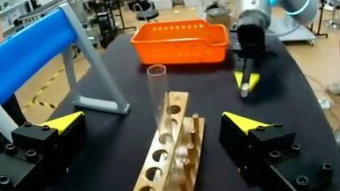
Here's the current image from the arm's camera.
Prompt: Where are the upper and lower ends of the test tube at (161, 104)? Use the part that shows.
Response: (154, 64) and (168, 143)

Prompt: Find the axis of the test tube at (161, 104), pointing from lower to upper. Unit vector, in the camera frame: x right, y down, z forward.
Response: x=-0.10, y=-0.73, z=-0.67

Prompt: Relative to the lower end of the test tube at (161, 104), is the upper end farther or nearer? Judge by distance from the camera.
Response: nearer

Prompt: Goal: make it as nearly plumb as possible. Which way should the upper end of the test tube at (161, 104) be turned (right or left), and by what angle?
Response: turn it 2° left

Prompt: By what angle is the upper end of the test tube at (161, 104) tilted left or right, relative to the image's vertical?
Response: 10° left

